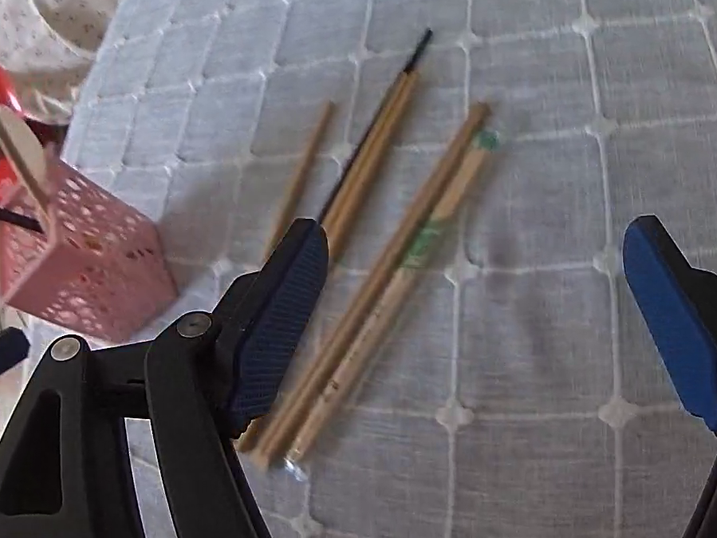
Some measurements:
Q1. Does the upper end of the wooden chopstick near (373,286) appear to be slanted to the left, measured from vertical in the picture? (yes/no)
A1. No

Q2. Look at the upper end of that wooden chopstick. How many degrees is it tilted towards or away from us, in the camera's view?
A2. Towards by 1 deg

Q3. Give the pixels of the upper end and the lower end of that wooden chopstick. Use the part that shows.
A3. (485,103) and (261,463)

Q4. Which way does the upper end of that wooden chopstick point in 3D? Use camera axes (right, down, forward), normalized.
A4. x=0.54, y=-0.84, z=-0.01

